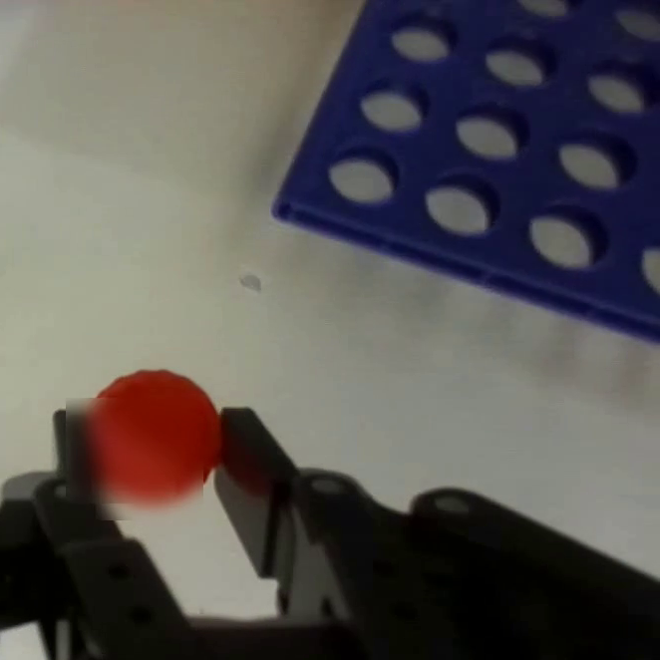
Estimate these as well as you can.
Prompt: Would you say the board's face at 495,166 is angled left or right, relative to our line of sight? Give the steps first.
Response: Normal (right, down, forward): (0.23, -0.31, -0.92)
Result: Right.

